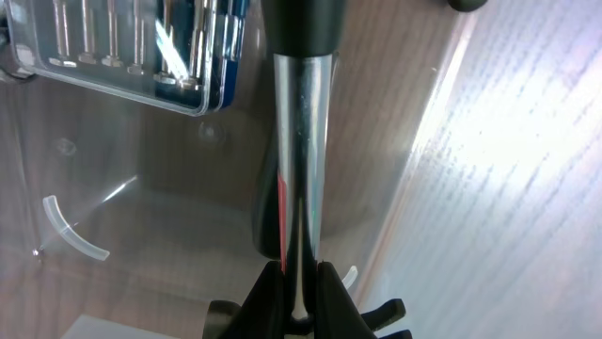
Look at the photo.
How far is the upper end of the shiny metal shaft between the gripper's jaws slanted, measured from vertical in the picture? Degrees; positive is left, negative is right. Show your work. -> Ends: upper column 303, row 55; lower column 299, row 320
Result: -1
